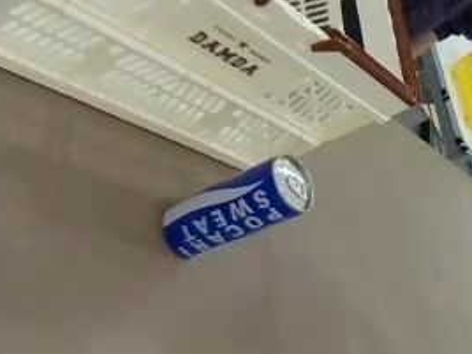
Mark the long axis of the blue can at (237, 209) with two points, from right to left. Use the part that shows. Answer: (309, 177) and (165, 241)
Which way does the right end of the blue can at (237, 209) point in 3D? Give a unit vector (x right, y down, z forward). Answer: [0.76, -0.35, -0.55]
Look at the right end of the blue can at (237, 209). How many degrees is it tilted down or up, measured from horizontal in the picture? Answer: 24 deg up
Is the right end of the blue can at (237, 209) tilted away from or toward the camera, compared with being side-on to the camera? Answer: Toward the camera
